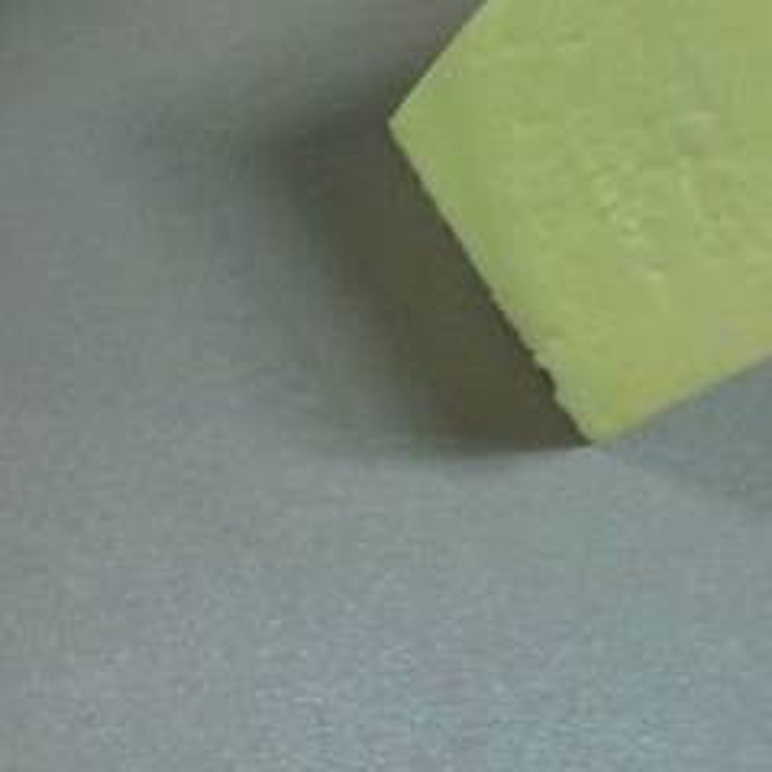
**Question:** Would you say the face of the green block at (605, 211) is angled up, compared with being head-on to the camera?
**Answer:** No

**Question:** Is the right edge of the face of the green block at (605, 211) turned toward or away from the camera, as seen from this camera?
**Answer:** Toward

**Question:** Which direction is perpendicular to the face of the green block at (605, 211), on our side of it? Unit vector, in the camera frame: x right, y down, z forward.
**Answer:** (-0.75, 0.43, -0.49)

